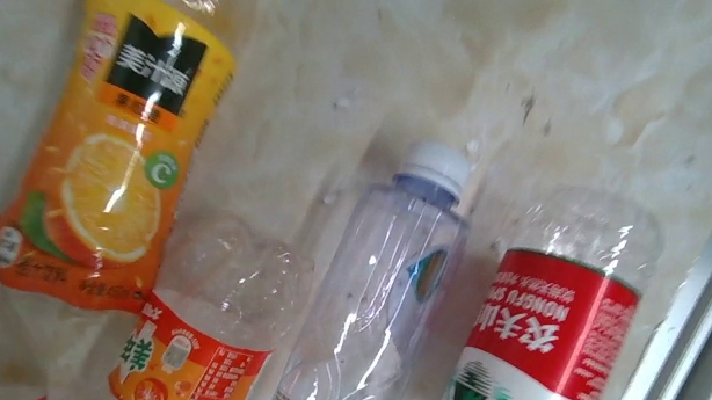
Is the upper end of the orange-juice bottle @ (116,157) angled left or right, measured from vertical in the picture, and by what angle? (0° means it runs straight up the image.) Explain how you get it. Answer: Ends: upper (172,6); lower (63,303)
Result: 20 deg right
